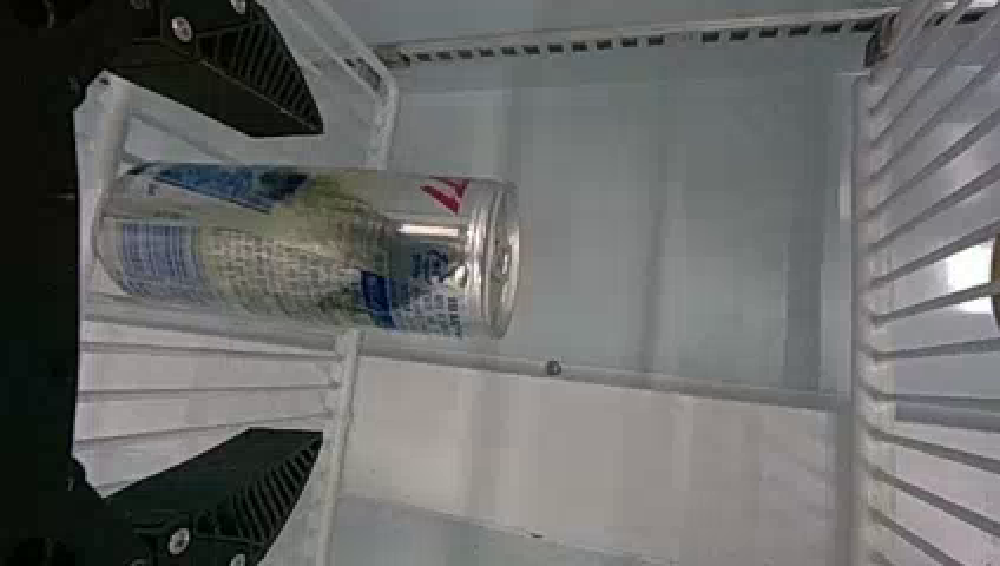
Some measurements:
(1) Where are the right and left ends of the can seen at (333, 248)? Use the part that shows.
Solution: (520, 263) and (94, 229)
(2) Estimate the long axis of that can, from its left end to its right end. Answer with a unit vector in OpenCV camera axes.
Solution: (0.98, 0.09, -0.15)
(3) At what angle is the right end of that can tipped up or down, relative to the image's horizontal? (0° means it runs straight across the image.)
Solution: down by 5°
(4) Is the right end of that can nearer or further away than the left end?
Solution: nearer
